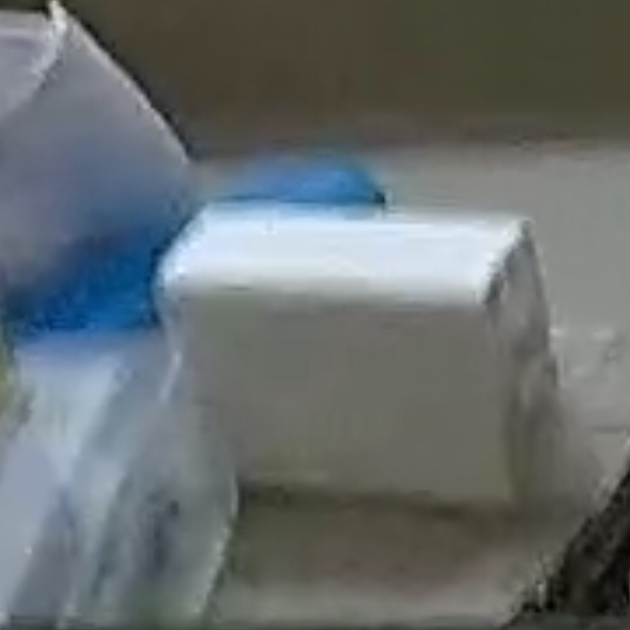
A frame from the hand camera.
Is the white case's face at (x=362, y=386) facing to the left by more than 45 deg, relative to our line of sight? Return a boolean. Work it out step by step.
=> Normal (right, down, forward): [-0.36, 0.45, -0.81]
Result: False
